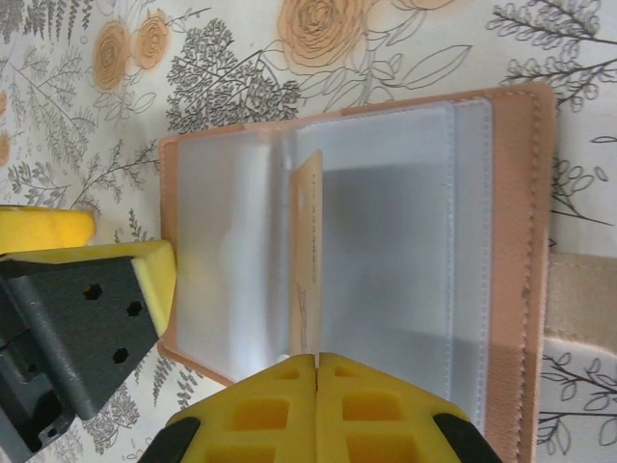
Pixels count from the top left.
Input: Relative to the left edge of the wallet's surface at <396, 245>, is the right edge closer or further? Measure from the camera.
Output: Closer.
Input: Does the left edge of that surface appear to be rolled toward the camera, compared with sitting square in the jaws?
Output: No.
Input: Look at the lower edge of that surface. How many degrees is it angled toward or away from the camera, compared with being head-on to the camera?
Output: Away from the camera by 3°.
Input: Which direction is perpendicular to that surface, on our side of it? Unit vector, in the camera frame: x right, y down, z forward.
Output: x=-0.54, y=0.02, z=-0.84
